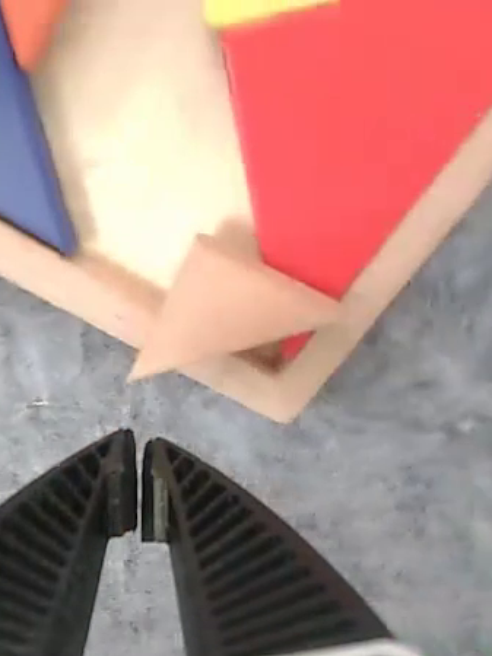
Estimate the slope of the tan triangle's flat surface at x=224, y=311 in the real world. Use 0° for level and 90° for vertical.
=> 22°
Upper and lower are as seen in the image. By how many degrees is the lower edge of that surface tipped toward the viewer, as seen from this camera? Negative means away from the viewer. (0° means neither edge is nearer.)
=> -8
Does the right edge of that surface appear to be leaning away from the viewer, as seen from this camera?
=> no
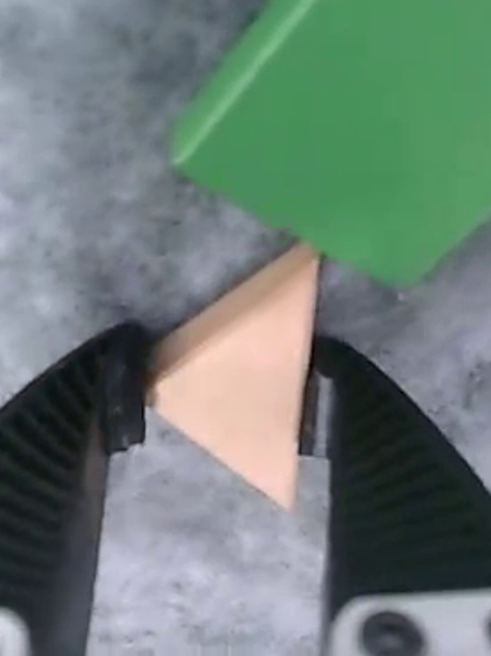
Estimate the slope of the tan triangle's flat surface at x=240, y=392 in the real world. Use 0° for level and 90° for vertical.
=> 8°
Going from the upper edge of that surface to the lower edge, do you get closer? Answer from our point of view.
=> no
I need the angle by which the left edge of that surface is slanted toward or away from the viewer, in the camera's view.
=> 5° away
